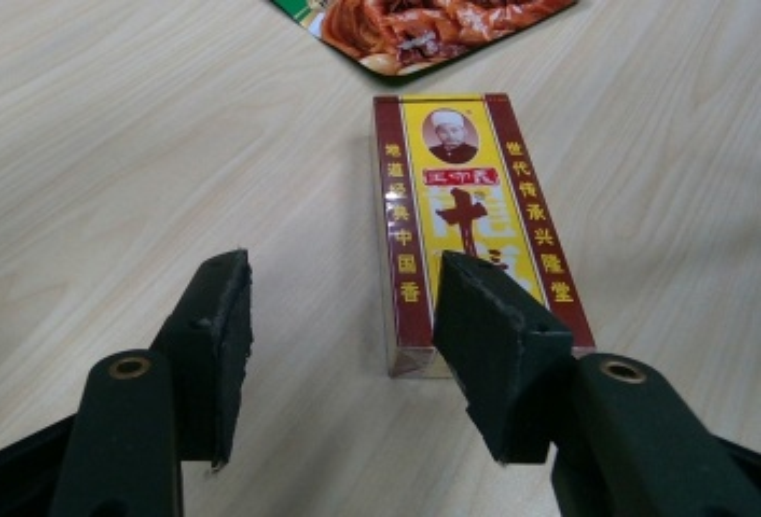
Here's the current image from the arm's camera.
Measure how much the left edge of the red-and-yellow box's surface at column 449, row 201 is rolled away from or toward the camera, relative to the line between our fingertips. 3 degrees away
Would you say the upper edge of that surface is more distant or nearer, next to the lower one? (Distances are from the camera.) More distant
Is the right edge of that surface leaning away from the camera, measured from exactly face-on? Yes
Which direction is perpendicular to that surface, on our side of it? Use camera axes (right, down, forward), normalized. (0.08, -0.56, -0.82)
